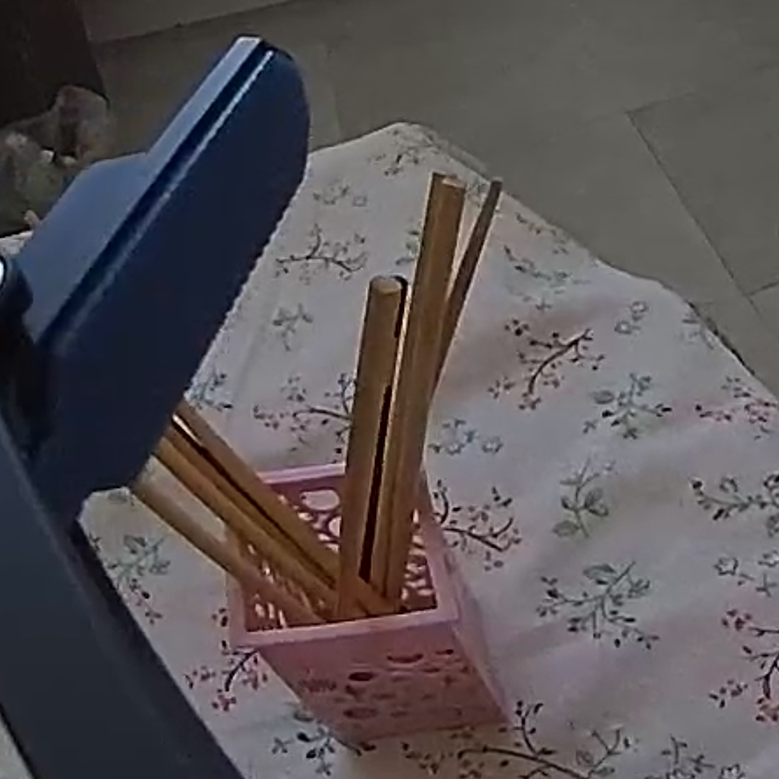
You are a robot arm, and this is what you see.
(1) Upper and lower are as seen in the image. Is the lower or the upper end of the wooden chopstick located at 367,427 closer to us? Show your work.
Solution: Ends: upper 390,274; lower 348,578
Axis, lower to upper (right, down, forward): [0.15, -0.79, -0.60]
Result: the upper end
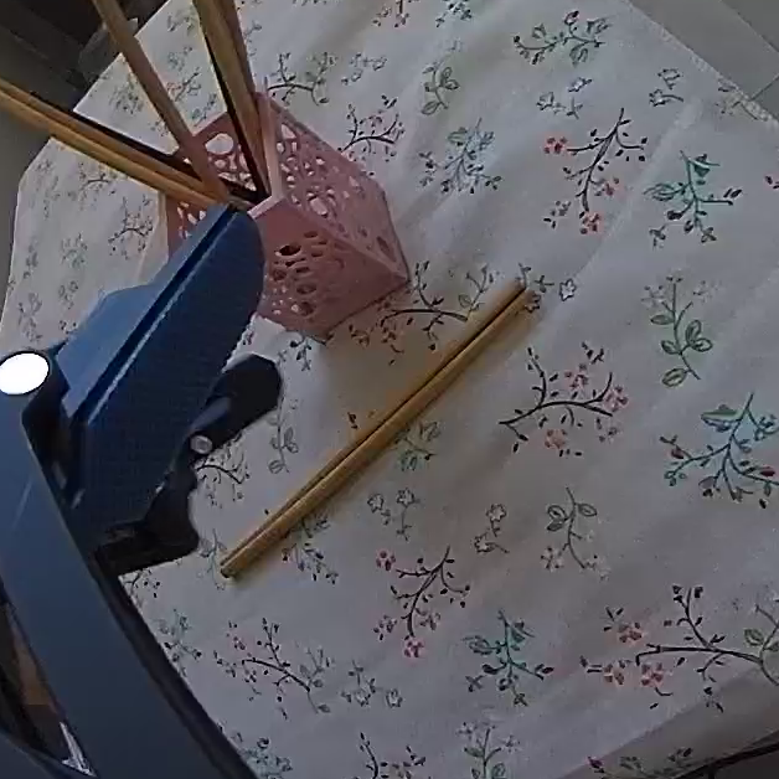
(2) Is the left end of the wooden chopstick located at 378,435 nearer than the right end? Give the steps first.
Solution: Ends: left 224,572; right 528,287
Axis, right to left (right, down, forward): [-0.65, 0.66, 0.38]
Result: no
